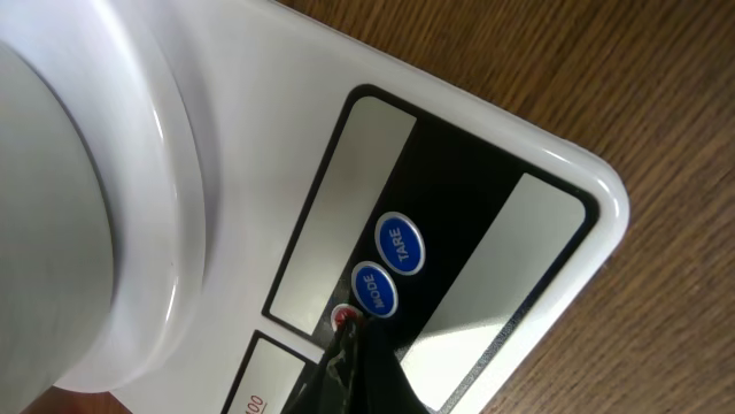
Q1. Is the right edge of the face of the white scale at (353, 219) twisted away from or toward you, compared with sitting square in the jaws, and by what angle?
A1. Toward by 18°.

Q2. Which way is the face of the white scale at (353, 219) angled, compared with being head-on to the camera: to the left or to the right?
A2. Left.

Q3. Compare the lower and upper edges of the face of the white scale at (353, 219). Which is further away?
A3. Lower.

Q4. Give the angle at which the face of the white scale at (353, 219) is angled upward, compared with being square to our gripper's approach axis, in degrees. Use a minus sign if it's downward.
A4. 10

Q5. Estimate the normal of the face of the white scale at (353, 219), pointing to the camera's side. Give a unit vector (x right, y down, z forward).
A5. x=-0.31, y=0.26, z=-0.92

